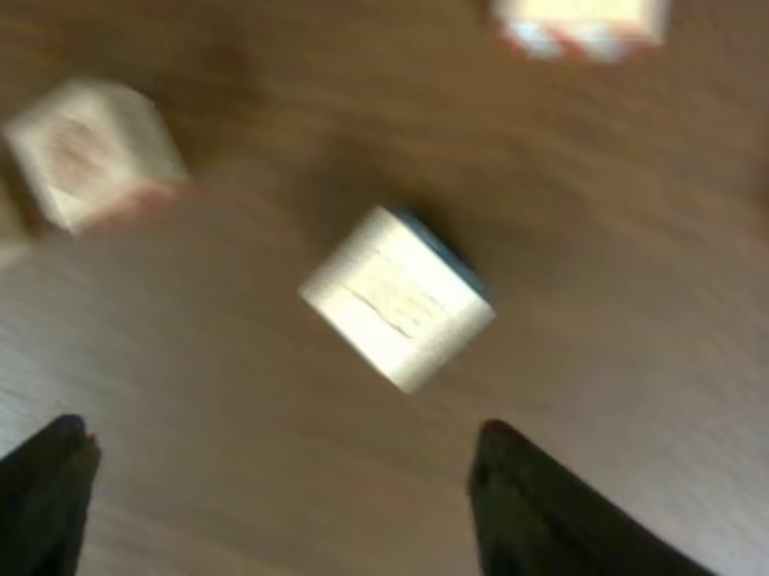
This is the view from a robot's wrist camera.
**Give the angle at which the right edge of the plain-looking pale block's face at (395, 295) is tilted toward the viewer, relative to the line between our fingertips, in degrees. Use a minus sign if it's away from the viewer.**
15

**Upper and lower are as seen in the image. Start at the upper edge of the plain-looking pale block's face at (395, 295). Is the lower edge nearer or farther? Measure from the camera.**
Farther

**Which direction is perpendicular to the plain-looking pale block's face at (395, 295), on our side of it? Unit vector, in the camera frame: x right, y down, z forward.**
[-0.11, 0.16, -0.98]

